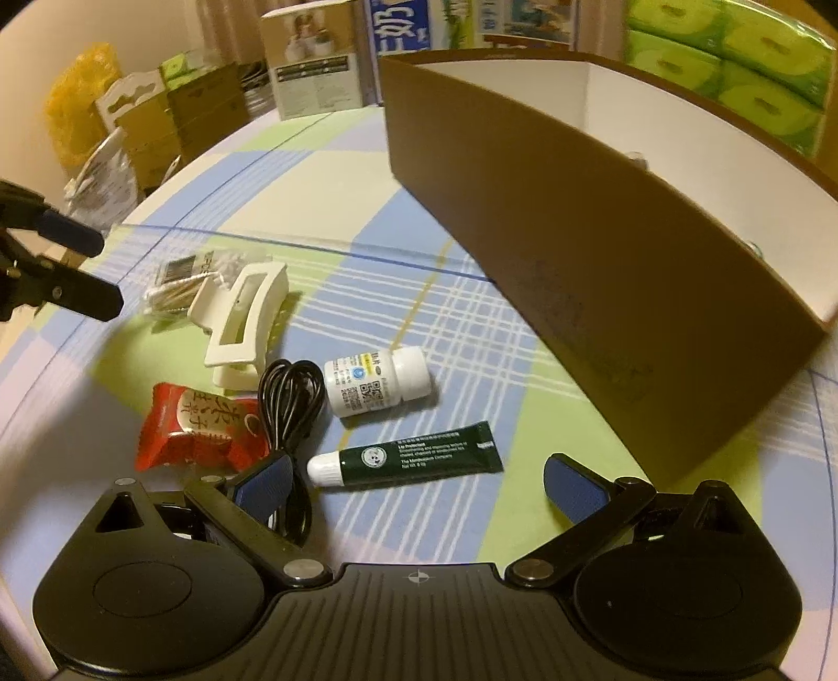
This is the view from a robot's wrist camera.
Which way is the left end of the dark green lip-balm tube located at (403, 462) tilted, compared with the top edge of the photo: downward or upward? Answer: downward
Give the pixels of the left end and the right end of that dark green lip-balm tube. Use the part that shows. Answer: (308, 477) and (499, 444)
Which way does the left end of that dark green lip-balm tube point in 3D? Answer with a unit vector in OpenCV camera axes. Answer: x=-0.97, y=0.12, z=-0.20
